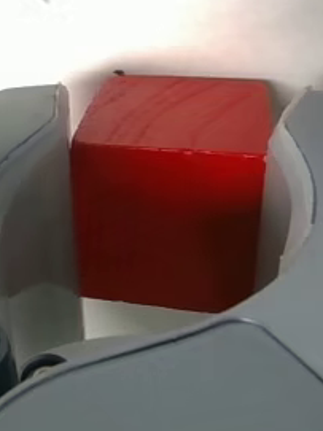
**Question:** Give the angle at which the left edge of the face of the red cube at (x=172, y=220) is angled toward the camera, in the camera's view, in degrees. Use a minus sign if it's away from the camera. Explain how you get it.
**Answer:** Normal (right, down, forward): [-0.12, 0.51, -0.85]
Result: -7

